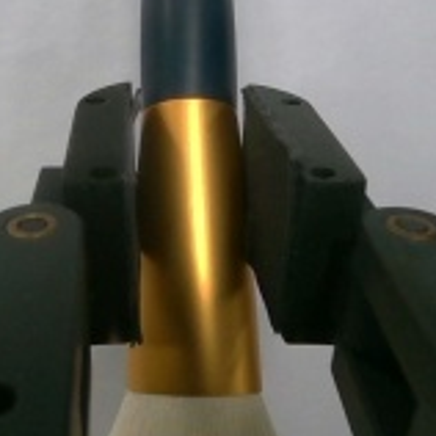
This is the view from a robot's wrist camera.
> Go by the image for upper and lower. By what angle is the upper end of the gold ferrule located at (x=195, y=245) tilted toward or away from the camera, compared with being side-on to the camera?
7° away
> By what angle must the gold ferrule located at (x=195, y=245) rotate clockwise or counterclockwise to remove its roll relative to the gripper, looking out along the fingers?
turn it 3° clockwise
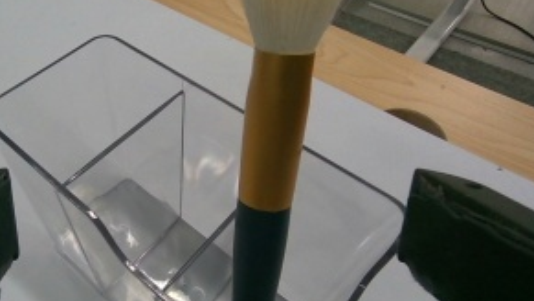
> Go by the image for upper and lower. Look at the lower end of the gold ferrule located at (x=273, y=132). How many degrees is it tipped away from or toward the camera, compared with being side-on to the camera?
18° away
